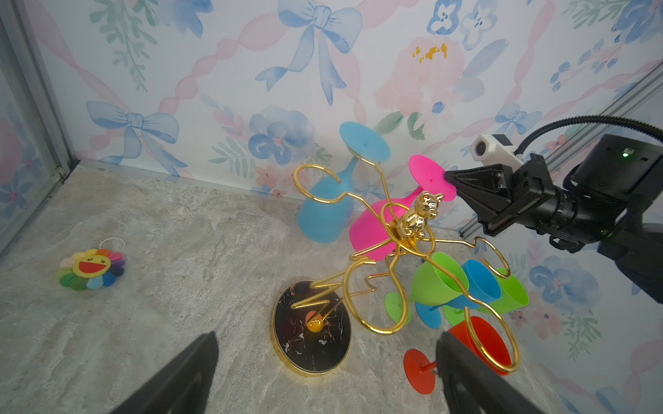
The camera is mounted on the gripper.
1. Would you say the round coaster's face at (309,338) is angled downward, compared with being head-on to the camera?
No.
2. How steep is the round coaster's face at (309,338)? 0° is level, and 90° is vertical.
0°.
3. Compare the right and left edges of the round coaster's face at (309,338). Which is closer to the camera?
The left edge.
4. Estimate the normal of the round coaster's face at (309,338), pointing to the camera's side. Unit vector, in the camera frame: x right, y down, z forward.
(0.42, -0.66, -0.62)
